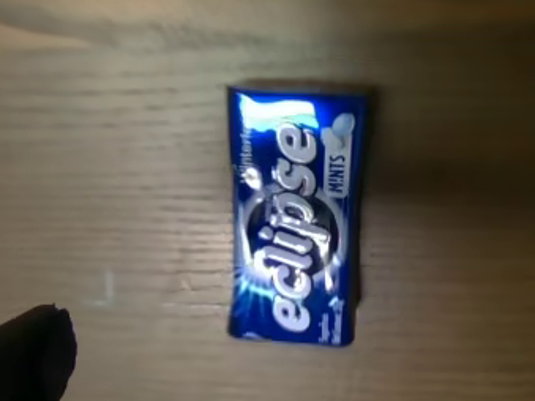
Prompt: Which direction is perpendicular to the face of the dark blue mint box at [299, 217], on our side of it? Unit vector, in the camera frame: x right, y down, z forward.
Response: [-0.13, 0.30, -0.95]

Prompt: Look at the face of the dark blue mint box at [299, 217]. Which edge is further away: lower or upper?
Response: The lower edge.

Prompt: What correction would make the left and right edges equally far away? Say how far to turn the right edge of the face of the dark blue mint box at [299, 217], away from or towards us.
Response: Turn it 4 degrees away from us.

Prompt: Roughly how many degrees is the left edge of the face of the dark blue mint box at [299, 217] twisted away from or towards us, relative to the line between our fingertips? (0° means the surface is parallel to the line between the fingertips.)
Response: 1 degree away from us.

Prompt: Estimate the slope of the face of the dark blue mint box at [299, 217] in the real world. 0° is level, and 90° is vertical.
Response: 1 degree.

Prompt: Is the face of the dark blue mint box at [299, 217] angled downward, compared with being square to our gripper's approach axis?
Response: No.

